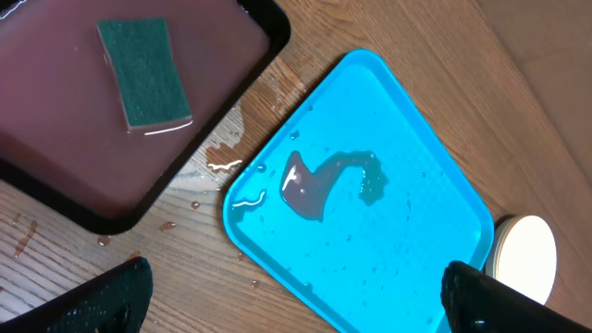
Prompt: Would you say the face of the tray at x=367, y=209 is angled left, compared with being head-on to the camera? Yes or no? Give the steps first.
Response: Normal (right, down, forward): [0.46, -0.02, -0.89]
Result: no

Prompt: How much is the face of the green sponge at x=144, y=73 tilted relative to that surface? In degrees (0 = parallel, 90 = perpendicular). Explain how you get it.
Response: Normal (right, down, forward): [0.45, 0.00, -0.89]
Other normal: [0.46, -0.02, -0.89]
Result: 1°

